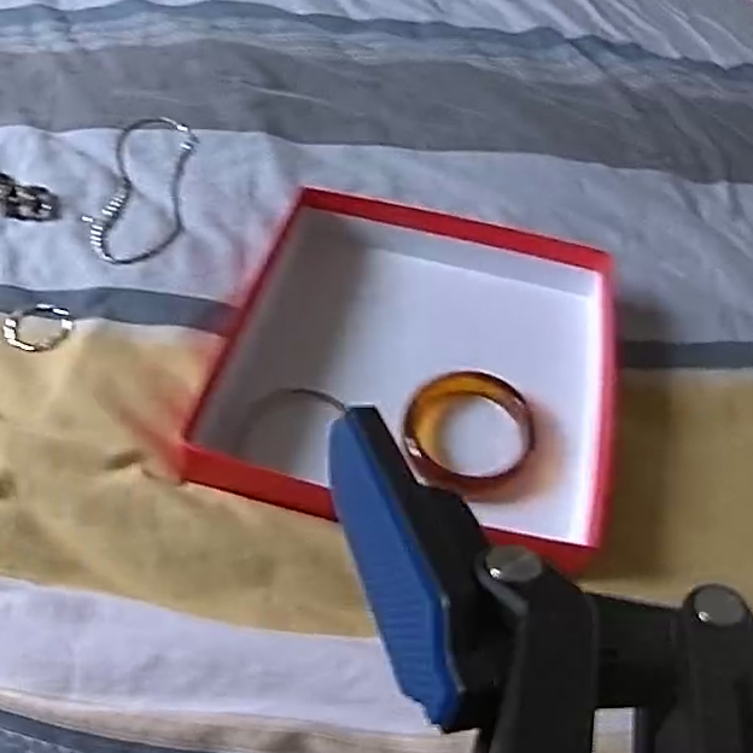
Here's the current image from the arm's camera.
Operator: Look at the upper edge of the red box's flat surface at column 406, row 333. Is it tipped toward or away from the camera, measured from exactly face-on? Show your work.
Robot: Normal (right, down, forward): [0.13, -0.62, -0.78]
Result: Away.
